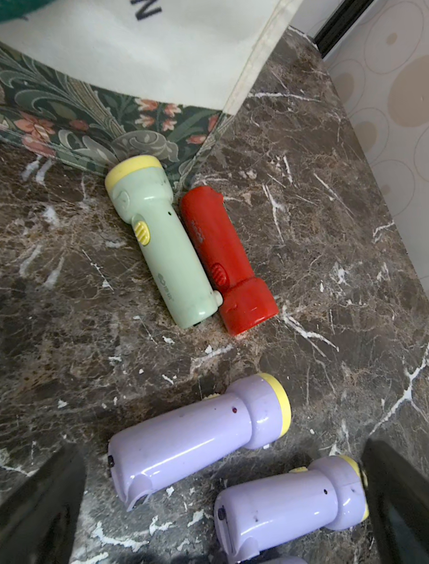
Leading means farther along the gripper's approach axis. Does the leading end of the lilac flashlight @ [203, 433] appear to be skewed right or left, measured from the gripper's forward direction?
right
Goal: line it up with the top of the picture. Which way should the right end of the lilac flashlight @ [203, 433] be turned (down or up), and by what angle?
turn it 24 deg down
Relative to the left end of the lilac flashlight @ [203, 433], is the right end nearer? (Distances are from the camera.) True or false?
false
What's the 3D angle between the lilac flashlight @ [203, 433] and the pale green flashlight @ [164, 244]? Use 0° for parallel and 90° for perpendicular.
74 deg
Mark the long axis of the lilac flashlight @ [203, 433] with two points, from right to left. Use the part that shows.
[287, 396] and [110, 475]
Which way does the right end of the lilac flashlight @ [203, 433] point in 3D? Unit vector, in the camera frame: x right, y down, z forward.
x=0.85, y=-0.12, z=0.52
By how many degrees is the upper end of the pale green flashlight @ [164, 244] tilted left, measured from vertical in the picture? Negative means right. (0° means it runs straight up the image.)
25
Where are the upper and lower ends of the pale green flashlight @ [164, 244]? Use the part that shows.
[124, 160] and [200, 321]
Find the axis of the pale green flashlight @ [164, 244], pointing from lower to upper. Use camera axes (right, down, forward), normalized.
x=-0.45, y=-0.89, z=0.00
